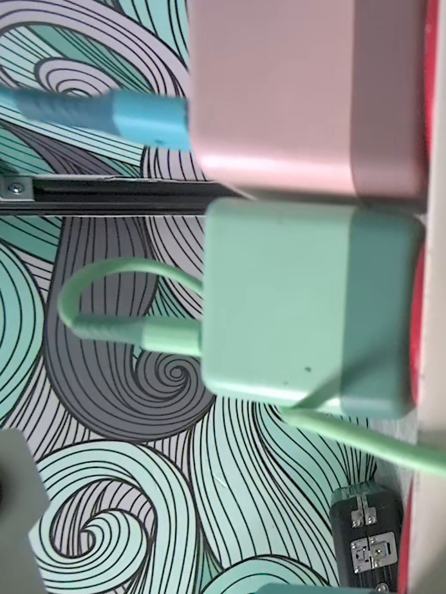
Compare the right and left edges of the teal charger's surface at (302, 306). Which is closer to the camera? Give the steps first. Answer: Normal (right, down, forward): [-0.62, -0.09, -0.78]
Result: Right
